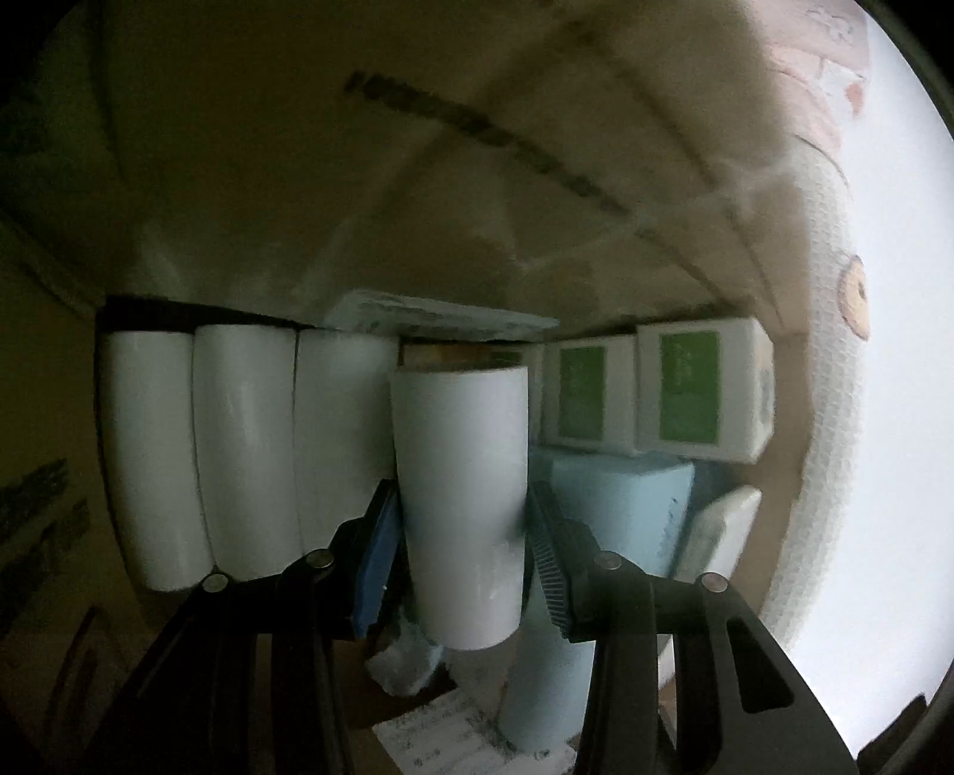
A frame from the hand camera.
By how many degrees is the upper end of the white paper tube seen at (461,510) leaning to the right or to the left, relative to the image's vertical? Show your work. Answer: Ends: upper (450,368); lower (473,649)
Result: left by 5 degrees
